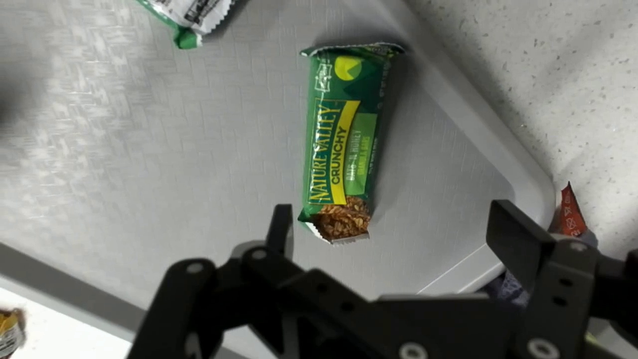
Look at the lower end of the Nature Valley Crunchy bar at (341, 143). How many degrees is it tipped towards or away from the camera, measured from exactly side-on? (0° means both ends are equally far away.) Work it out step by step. Ends: lower (332, 242); upper (350, 39)
Axis, upper to lower (right, down, forward): [-0.05, 0.87, 0.49]
Result: 26° away from the camera
